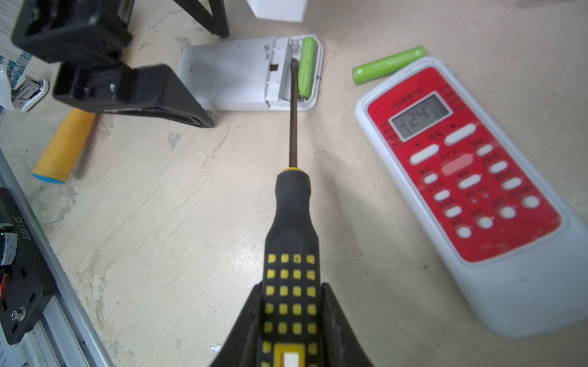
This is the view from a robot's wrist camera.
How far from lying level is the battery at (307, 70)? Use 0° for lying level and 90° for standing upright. 2°
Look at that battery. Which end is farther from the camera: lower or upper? the upper end
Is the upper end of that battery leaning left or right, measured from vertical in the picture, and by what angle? right by 6°
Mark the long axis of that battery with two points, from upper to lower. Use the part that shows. (310, 37) and (303, 100)
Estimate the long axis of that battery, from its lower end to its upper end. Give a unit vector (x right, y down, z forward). x=0.12, y=-0.99, z=0.10
